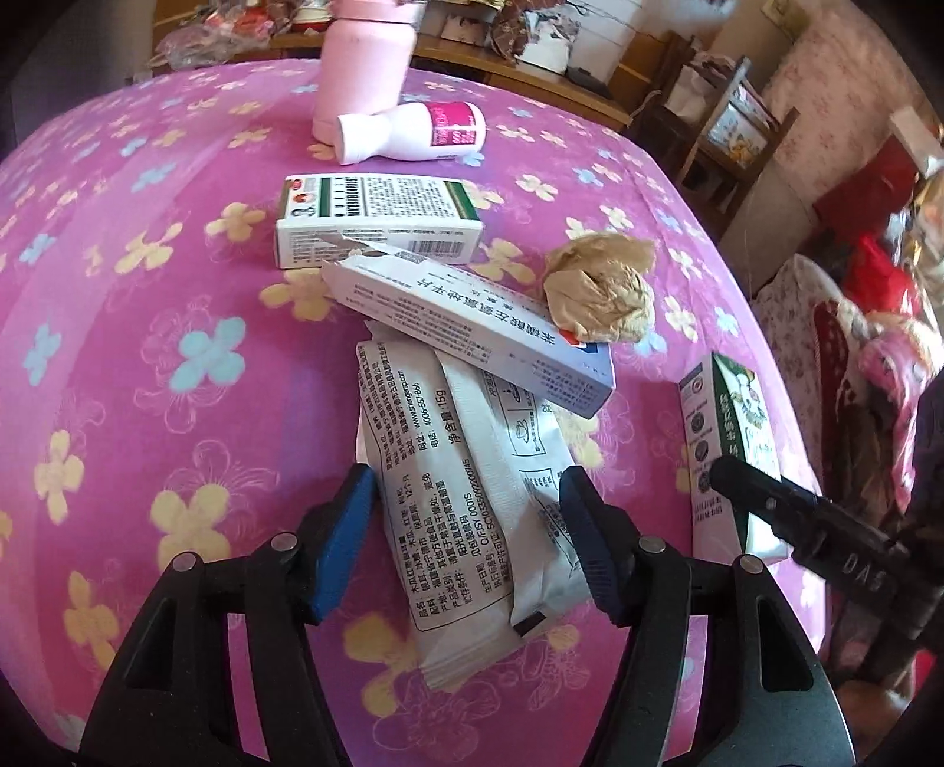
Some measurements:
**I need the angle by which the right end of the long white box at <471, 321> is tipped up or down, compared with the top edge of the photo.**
down by 26°

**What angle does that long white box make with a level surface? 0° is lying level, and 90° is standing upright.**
3°

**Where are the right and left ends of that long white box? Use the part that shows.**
<611, 395> and <328, 255>

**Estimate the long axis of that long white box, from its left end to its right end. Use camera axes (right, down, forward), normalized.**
x=0.89, y=0.45, z=-0.01

